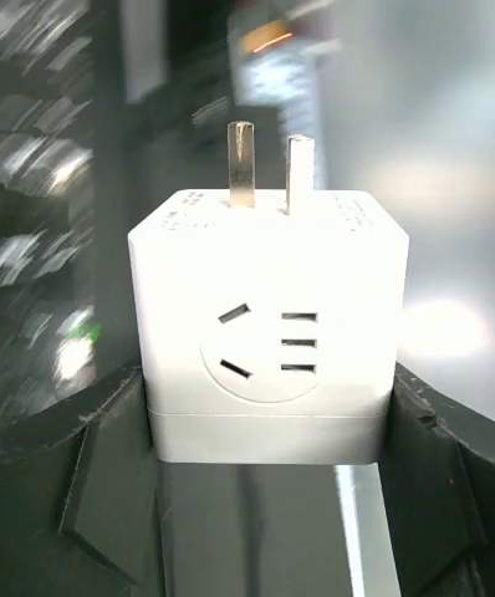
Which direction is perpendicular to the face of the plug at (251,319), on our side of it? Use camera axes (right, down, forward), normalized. (-0.06, 0.37, -0.93)
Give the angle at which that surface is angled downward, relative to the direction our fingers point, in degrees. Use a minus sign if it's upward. -27
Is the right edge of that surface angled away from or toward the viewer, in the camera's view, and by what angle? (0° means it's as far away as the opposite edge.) 3° toward.
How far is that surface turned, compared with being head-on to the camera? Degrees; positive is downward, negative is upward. 24
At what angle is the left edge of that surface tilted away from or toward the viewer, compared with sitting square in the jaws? 0°.
